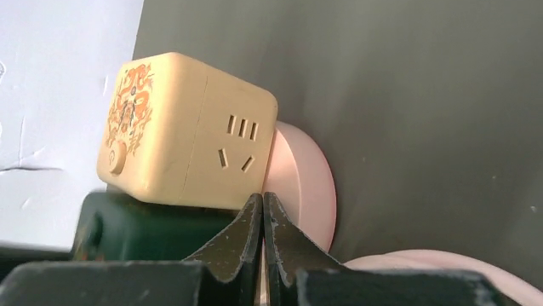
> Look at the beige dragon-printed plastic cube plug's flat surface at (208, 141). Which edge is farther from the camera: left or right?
the right edge
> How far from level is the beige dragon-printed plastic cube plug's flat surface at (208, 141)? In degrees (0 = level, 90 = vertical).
87 deg
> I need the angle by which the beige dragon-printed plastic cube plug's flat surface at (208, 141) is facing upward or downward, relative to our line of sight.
7 deg downward
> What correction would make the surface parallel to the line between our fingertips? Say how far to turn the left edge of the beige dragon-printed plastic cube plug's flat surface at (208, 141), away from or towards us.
turn it 38 deg away from us
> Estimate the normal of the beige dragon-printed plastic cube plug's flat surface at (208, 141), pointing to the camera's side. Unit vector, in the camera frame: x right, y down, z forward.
[0.63, 0.14, -0.77]
